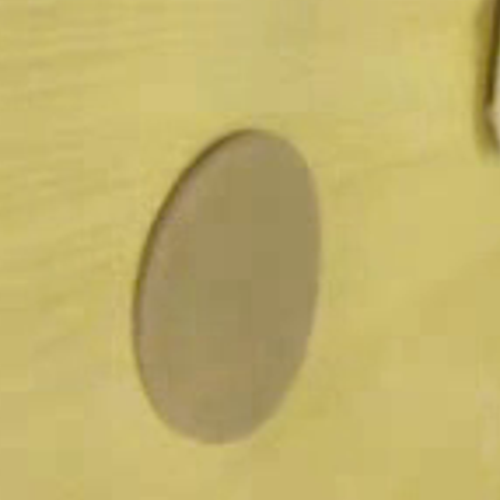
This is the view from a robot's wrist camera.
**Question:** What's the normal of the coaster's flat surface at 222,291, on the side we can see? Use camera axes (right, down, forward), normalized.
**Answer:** (0.83, 0.20, -0.53)

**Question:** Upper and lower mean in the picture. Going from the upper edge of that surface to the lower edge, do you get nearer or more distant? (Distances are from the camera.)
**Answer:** More distant.

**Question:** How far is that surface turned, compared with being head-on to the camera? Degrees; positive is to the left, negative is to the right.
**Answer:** -57

